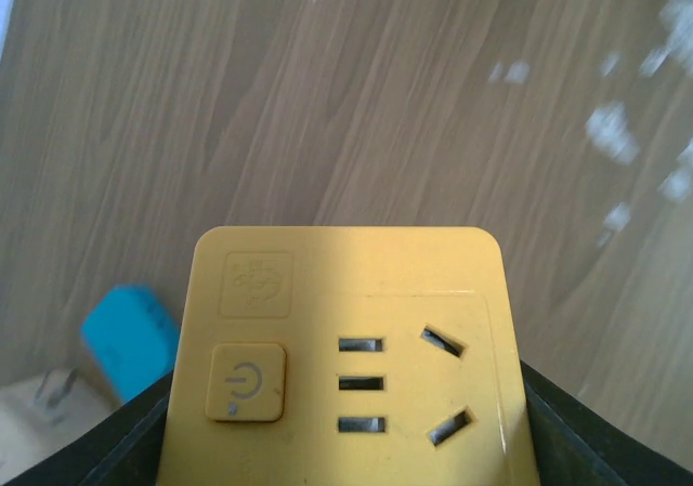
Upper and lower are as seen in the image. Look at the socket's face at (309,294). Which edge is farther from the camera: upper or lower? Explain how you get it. Normal (right, down, forward): x=0.03, y=-0.38, z=-0.93
Result: Upper.
